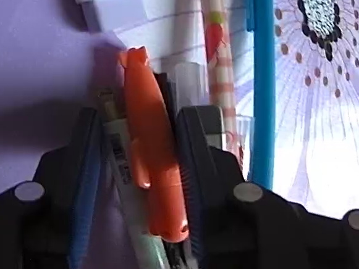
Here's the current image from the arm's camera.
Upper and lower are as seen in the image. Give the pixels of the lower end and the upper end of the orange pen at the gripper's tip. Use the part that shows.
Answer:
(174, 243) and (132, 48)
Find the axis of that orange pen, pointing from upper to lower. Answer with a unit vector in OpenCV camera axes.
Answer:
[0.21, 0.98, 0.05]
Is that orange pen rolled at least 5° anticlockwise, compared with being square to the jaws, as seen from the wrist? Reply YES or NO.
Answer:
YES
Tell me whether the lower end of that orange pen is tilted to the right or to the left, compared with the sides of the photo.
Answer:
right
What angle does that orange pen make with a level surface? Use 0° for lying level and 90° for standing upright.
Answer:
12°
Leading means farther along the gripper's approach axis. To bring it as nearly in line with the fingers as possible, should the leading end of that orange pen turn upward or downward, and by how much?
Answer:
turn it 60° down
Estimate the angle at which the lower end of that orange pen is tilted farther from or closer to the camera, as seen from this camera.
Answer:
4° farther
